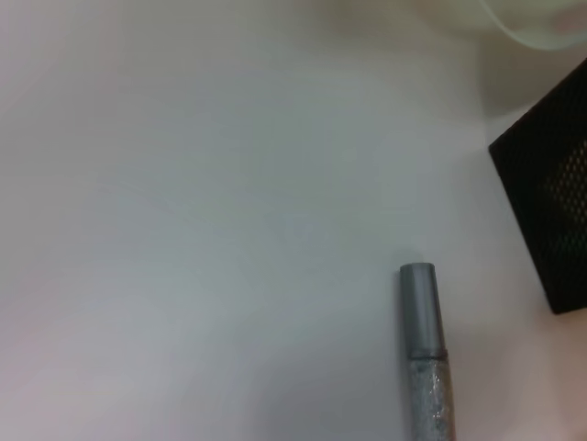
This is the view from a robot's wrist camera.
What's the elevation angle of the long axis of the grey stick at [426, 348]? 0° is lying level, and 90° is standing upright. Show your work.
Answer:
Ends: upper [417, 263]; lower [436, 440]
Axis, lower to upper (right, down, forward): x=-0.03, y=-0.95, z=0.31
Up: x=0.14, y=-0.29, z=-0.95
Result: 1°
